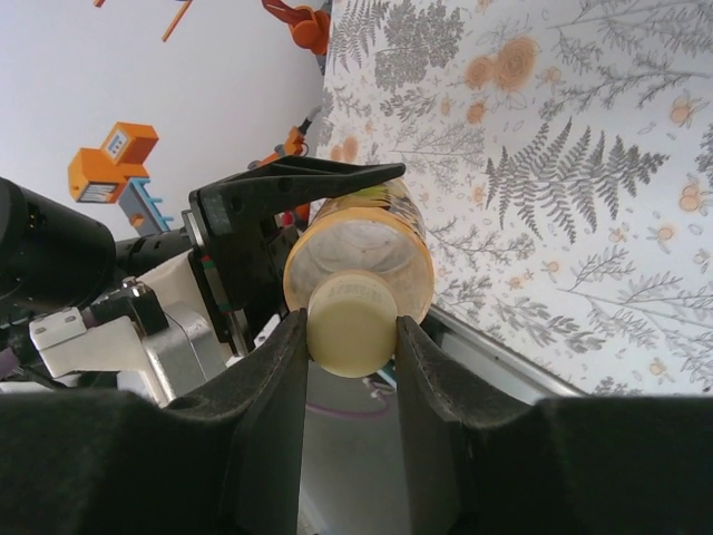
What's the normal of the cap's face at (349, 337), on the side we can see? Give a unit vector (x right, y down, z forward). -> (-0.03, 0.24, -0.97)
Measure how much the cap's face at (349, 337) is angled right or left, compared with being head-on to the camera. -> left by 3°
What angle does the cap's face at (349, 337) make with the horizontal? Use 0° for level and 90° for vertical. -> 56°
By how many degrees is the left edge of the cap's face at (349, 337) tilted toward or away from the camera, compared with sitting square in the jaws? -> away from the camera by 1°
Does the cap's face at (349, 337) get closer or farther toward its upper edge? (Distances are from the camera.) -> closer
